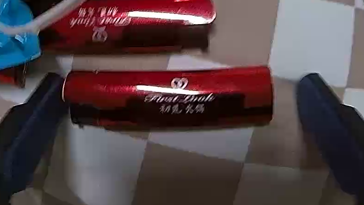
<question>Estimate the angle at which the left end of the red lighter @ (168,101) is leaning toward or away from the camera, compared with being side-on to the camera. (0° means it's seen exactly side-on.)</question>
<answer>Away from the camera by 4°.</answer>
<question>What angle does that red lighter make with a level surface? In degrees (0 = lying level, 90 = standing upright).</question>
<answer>2°.</answer>
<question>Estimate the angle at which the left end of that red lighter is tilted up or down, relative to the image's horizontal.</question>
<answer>0°.</answer>
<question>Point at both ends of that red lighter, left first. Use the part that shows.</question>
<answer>(63,96) and (272,95)</answer>
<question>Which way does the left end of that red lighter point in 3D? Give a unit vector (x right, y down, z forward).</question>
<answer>x=-1.00, y=0.02, z=0.02</answer>
